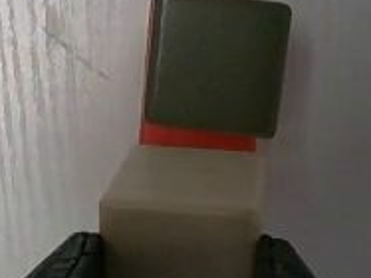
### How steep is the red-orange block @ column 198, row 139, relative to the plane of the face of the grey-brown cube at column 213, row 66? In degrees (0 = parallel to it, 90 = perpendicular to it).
2°.

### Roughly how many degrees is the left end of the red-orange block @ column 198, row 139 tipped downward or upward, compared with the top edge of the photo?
Upward by 5°.

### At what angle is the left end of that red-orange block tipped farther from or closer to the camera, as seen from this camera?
0°.

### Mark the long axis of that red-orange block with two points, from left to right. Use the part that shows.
column 139, row 134 and column 257, row 145

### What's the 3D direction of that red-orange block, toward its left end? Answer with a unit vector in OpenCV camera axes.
x=-1.00, y=-0.09, z=0.01

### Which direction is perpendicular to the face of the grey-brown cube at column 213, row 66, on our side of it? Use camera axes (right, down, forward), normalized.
x=0.00, y=0.18, z=-0.98

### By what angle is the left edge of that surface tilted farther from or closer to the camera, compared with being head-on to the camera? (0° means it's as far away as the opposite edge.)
Closer to the camera by 2°.

